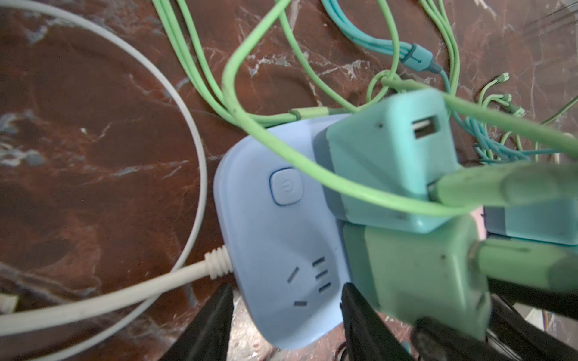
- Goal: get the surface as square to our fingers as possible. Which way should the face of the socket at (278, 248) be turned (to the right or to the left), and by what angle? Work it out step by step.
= Normal (right, down, forward): x=0.38, y=-0.01, z=-0.93
Fingers: x=-0.02, y=-0.45, z=0.89
Result: turn it left by 24°
